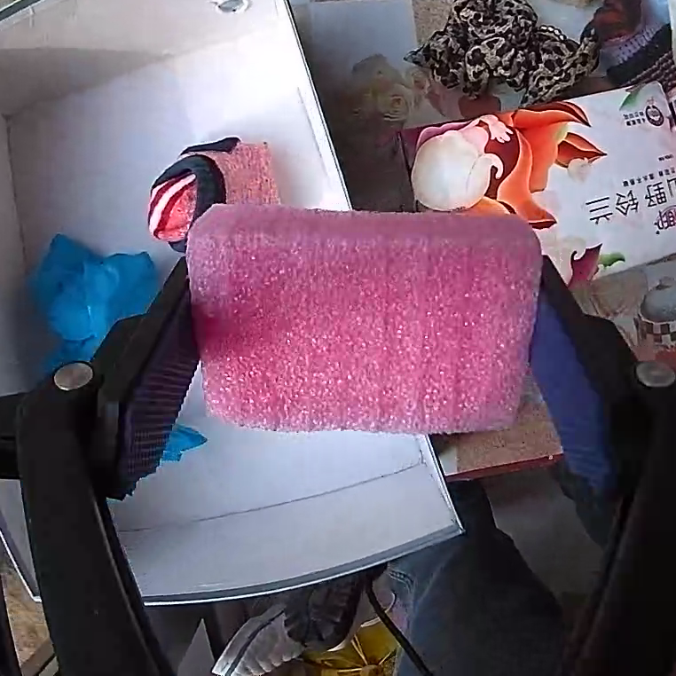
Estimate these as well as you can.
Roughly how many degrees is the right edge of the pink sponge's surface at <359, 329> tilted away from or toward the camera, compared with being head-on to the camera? 1 degree toward the camera
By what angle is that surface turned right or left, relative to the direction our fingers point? 1 degree left
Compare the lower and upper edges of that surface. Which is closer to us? The upper edge
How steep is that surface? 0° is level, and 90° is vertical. 22 degrees
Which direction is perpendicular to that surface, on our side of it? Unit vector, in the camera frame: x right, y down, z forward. [-0.05, 0.46, -0.89]
